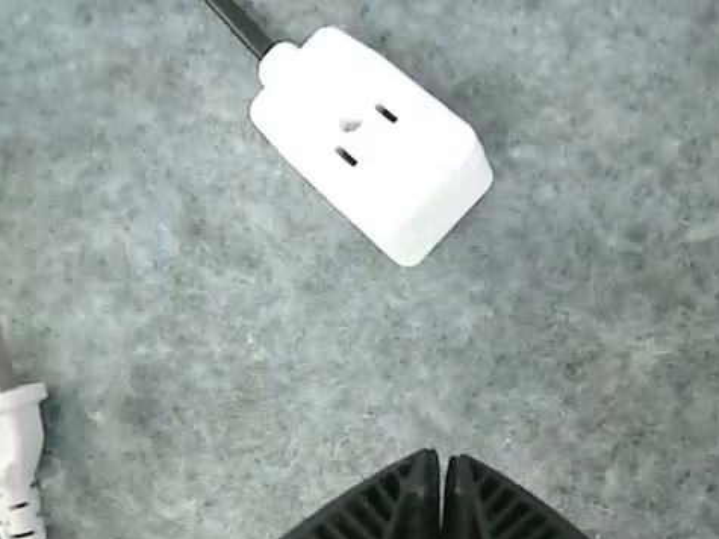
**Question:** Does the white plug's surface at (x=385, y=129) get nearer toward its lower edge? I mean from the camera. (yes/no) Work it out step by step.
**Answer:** Normal (right, down, forward): (-0.38, -0.30, -0.87)
Result: yes

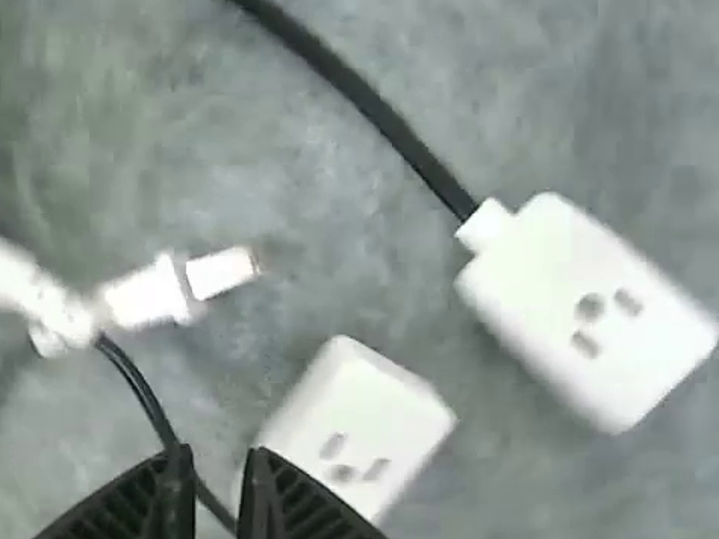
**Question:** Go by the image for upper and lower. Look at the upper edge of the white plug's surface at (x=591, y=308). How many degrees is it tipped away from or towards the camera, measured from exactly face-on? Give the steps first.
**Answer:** Normal (right, down, forward): (0.28, -0.17, -0.94)
Result: away by 8 degrees

